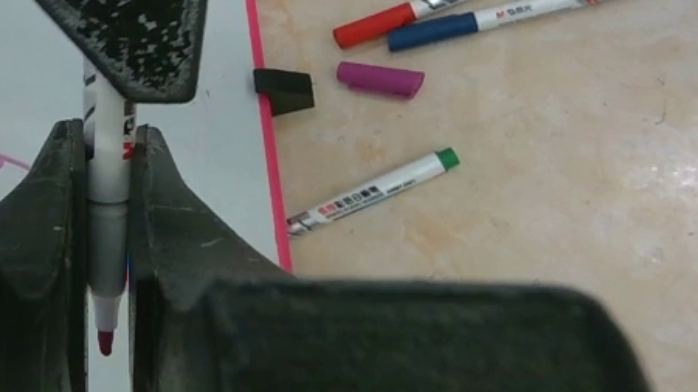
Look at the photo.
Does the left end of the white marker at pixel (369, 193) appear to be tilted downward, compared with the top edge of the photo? yes
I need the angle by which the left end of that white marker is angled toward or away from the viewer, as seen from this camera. 5° away from the viewer
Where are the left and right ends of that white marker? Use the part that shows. (287, 230) and (456, 155)
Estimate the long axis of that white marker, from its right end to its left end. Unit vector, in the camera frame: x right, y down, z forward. [-0.89, 0.43, 0.11]
